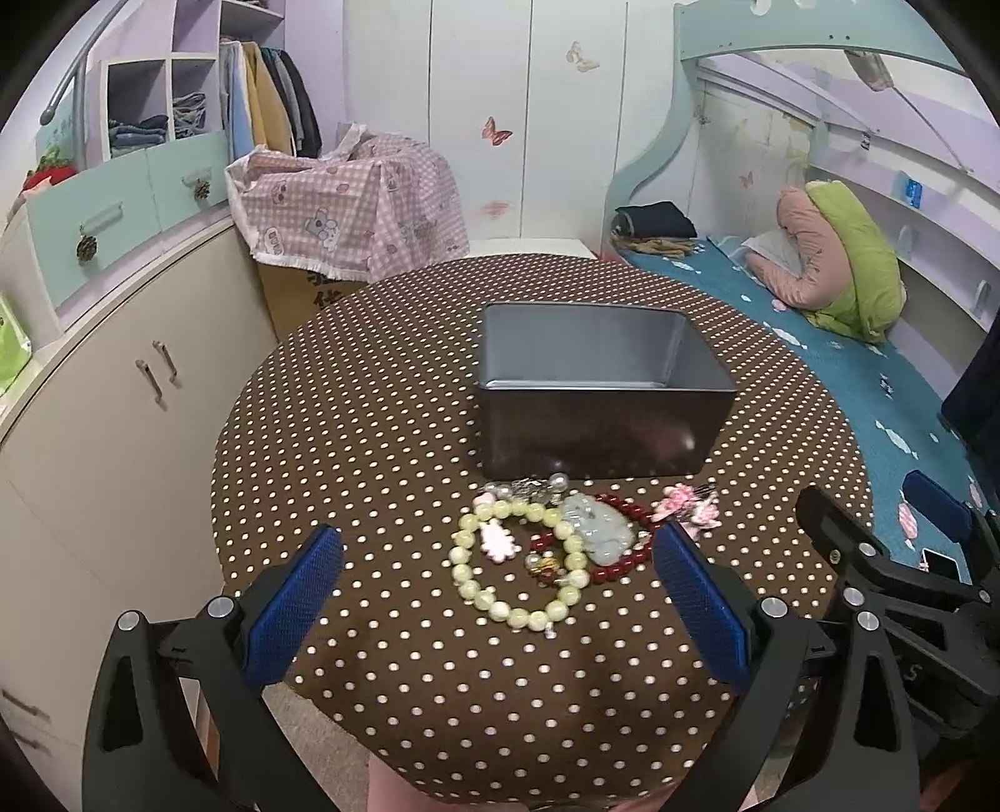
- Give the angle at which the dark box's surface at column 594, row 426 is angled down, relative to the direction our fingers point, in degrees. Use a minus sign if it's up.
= 26
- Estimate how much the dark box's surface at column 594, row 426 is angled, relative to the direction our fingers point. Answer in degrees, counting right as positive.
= 0
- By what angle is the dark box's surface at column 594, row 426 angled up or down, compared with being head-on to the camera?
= Down by 44 degrees.
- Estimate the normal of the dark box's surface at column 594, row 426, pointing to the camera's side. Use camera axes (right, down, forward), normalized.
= x=0.00, y=0.64, z=-0.77
